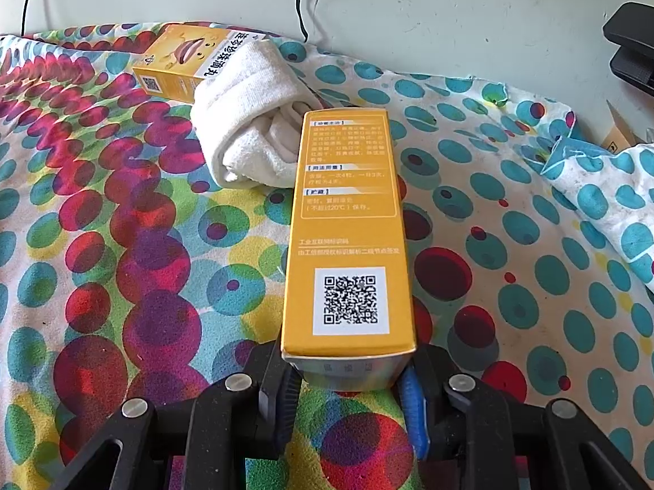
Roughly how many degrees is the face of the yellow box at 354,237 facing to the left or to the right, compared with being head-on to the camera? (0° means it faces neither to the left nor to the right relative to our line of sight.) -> 0 degrees.
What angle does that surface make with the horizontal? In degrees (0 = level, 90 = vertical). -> 11 degrees.
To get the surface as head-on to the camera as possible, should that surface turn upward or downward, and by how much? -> Turn it 33 degrees down.
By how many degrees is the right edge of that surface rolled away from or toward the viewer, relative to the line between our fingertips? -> 1 degree toward.
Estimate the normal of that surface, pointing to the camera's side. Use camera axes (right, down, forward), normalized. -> (-0.07, -0.53, -0.84)
